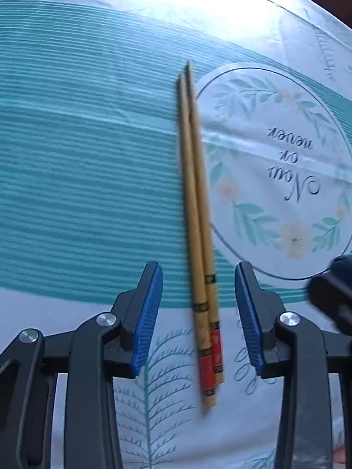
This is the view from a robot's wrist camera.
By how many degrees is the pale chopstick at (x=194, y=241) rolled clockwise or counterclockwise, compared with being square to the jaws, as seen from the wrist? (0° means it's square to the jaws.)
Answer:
6° counterclockwise.
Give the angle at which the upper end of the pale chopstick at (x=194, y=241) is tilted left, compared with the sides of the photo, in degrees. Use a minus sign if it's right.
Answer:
5
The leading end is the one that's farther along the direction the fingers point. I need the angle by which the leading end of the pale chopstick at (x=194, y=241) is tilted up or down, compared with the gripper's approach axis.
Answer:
60° up.
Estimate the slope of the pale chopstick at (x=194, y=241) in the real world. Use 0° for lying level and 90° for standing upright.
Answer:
2°.
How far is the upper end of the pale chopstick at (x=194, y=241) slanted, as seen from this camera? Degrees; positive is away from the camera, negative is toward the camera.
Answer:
7
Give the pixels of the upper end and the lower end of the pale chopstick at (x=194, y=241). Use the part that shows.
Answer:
(x=181, y=73) and (x=210, y=407)
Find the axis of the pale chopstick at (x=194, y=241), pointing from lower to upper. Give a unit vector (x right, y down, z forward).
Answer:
x=-0.07, y=-0.99, z=0.11
